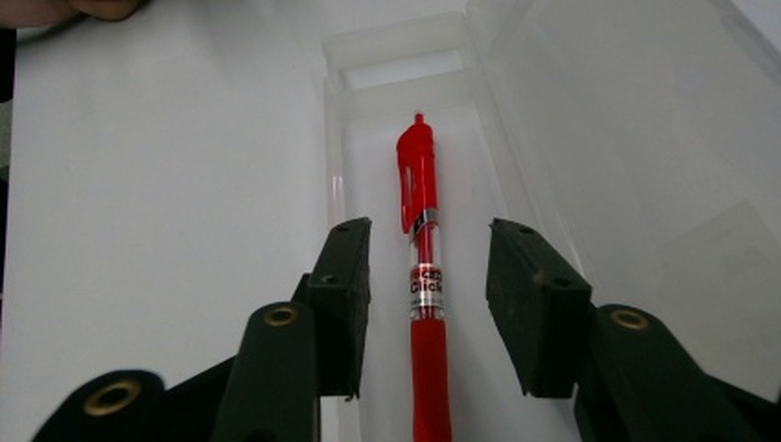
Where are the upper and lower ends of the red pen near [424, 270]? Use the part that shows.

[413, 115] and [435, 441]

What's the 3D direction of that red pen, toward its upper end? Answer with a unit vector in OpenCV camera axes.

x=-0.02, y=-0.87, z=0.50

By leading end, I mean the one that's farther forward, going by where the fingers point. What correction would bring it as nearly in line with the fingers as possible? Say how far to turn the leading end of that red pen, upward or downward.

Turn it 42 degrees downward

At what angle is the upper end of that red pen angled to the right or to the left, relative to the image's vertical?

4 degrees to the left

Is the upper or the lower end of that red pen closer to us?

The lower end

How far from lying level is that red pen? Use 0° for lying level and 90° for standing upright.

0 degrees

